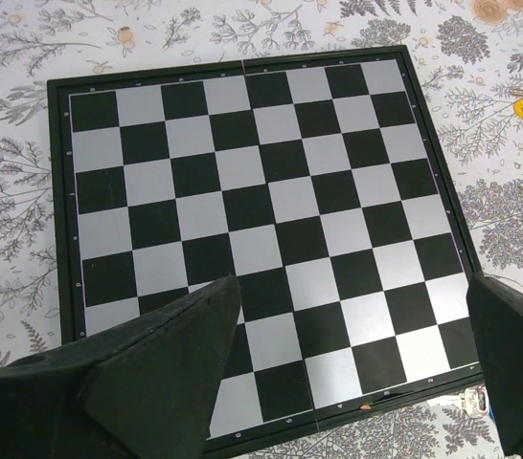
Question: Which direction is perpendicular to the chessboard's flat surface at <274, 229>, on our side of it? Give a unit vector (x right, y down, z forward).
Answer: x=-0.06, y=-0.30, z=-0.95

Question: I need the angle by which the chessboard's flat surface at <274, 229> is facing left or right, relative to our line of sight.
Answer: Left by 2 degrees.

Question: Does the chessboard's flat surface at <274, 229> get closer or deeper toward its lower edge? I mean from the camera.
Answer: Closer.

